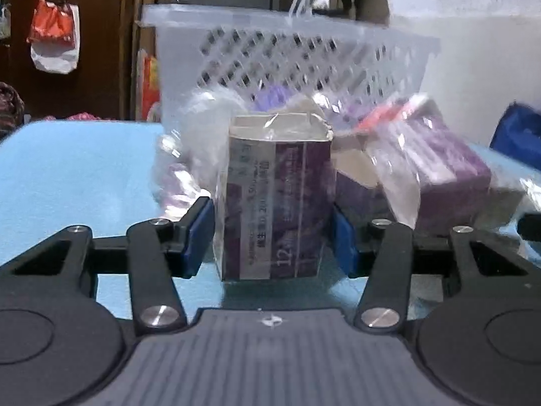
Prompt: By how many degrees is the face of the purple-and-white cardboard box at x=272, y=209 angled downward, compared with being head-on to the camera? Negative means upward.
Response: 15

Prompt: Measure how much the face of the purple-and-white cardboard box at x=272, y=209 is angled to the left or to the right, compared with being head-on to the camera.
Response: 9° right

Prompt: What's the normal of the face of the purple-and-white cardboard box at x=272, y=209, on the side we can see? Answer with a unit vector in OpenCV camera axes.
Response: [0.14, 0.24, -0.96]

